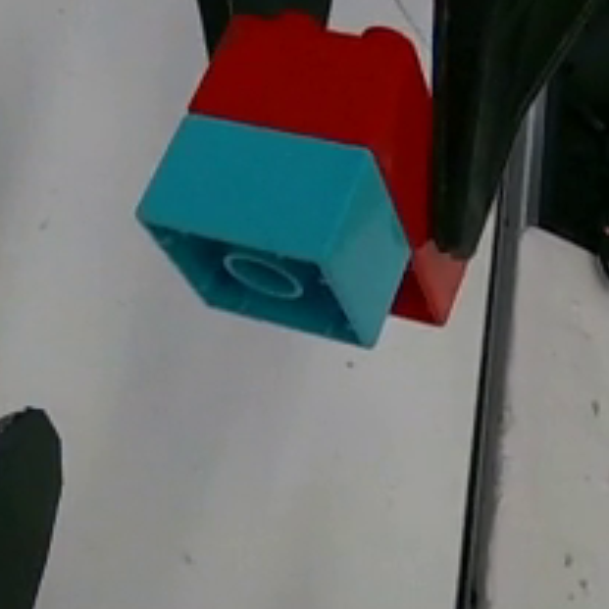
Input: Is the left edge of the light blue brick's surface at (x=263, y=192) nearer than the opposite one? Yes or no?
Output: No.
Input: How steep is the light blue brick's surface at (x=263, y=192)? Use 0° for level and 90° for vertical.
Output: 39 degrees.
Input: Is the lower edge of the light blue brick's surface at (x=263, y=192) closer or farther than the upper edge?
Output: Closer.
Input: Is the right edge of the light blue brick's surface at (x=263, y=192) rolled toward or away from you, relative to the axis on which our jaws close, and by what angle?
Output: 10 degrees toward.
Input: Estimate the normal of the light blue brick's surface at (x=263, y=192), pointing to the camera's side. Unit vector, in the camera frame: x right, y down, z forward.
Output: x=-0.24, y=-0.44, z=-0.86
